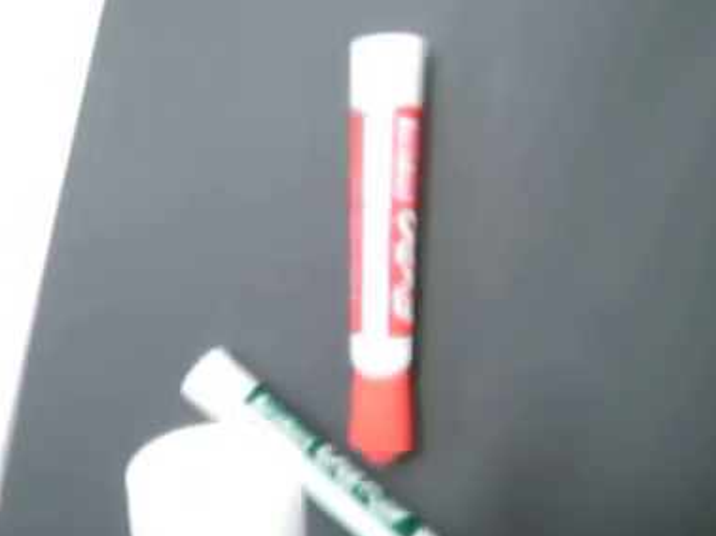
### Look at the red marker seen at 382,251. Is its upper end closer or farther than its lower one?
Closer.

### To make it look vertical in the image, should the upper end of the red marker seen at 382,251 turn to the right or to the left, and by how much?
0 degrees.

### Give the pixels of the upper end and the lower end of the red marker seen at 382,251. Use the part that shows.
384,34 and 381,463

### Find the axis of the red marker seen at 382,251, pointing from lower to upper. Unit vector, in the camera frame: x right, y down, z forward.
x=0.00, y=-0.99, z=-0.17

